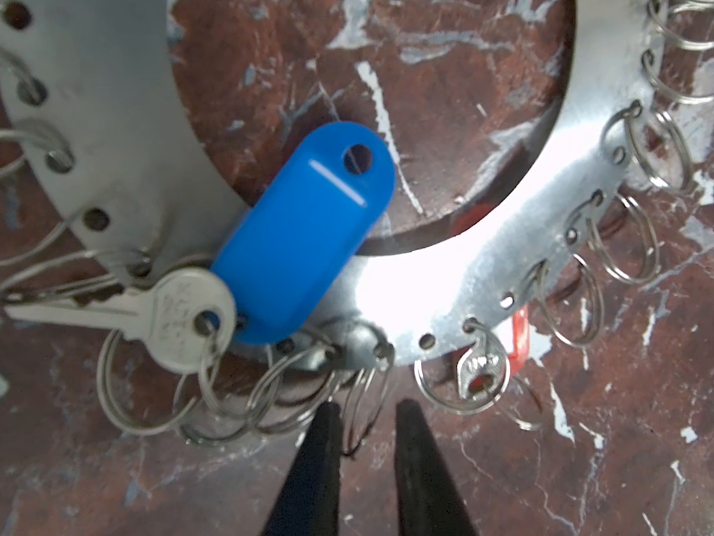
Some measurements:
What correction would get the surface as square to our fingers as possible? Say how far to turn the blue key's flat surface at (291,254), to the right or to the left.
turn it left by 13°
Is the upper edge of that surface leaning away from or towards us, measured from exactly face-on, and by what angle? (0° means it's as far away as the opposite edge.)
towards by 24°
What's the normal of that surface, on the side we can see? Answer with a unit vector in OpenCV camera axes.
x=0.21, y=0.43, z=-0.88
